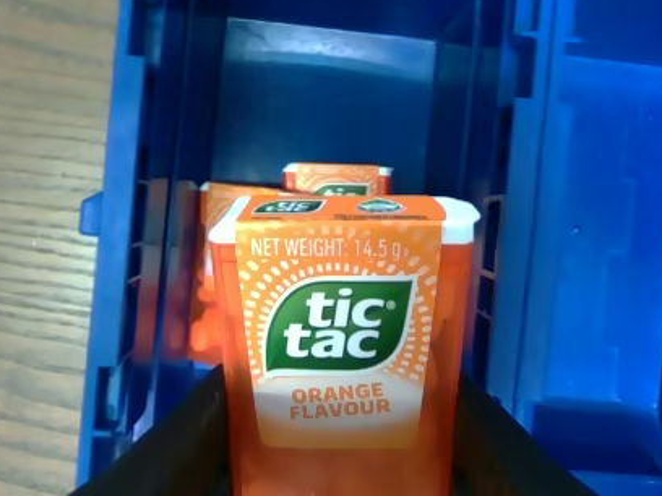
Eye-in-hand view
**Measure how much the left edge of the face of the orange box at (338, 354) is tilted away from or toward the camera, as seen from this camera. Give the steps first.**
Normal (right, down, forward): x=0.01, y=0.28, z=-0.96
Result: toward the camera by 1 deg

